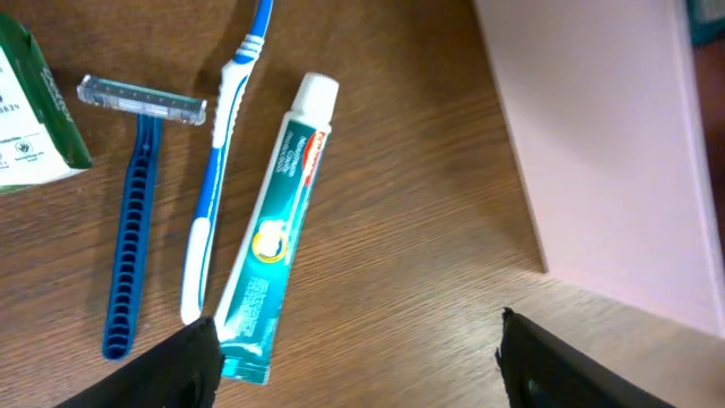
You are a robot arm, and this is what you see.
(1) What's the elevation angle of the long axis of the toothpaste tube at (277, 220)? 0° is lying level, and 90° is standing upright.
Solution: 3 deg
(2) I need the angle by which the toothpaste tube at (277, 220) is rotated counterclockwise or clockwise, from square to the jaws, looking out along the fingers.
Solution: 19 deg CW
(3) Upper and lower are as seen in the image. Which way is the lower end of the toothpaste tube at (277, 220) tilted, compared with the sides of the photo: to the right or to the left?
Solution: left
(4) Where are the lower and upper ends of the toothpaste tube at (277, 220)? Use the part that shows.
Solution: (228, 377) and (322, 75)
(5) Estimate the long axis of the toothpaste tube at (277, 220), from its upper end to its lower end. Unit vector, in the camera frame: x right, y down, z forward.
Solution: (-0.31, 0.95, 0.04)
